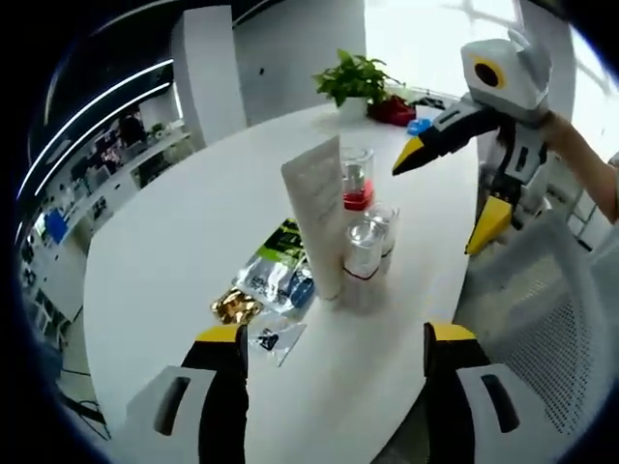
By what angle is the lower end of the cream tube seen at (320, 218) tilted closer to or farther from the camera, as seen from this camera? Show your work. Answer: Ends: lower (330, 298); upper (310, 139)
Axis, upper to lower (right, down, forward): x=0.14, y=0.78, z=0.61
Result: 41° farther from the camera
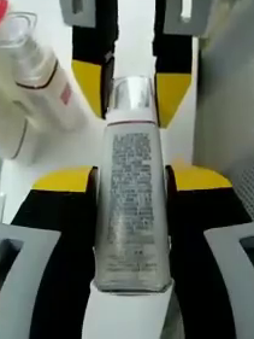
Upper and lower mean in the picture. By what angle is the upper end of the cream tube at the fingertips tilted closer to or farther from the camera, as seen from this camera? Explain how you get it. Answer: Ends: upper (134, 76); lower (130, 293)
Axis, lower to upper (right, down, forward): x=0.03, y=-0.83, z=0.55
Result: 37° farther from the camera
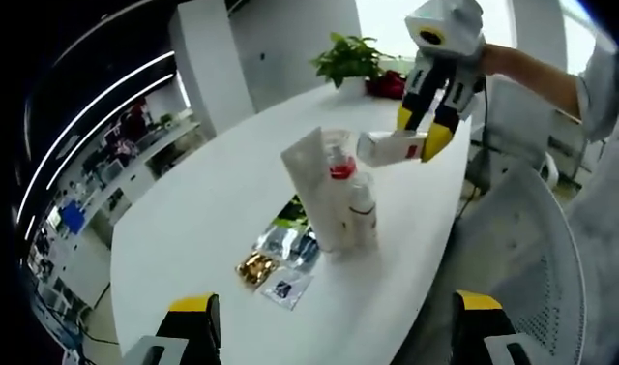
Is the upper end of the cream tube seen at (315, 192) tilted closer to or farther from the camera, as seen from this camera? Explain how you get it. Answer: Ends: upper (297, 134); lower (335, 250)
Axis, lower to upper (right, down, forward): x=-0.27, y=-0.82, z=-0.51
Result: closer to the camera
